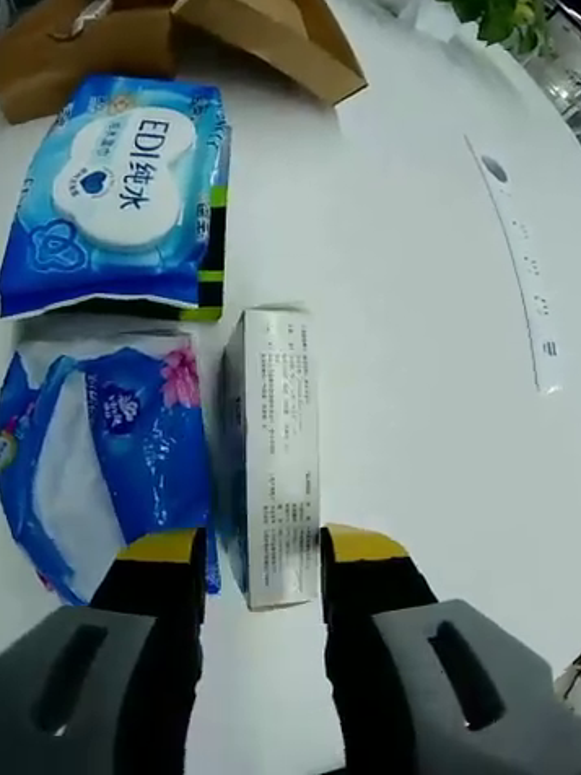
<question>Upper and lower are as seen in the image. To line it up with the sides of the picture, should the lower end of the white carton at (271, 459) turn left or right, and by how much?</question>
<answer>Turn it 1° left</answer>
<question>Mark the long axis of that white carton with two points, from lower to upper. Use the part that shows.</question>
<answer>(273, 608) and (268, 308)</answer>
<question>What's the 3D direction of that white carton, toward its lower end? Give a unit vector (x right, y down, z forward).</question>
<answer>x=0.03, y=0.99, z=-0.12</answer>
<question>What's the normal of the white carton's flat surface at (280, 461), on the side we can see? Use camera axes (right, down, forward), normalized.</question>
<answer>x=0.30, y=-0.11, z=-0.95</answer>
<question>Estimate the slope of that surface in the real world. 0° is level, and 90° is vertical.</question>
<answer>3°</answer>
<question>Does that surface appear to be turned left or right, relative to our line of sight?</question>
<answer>Right</answer>
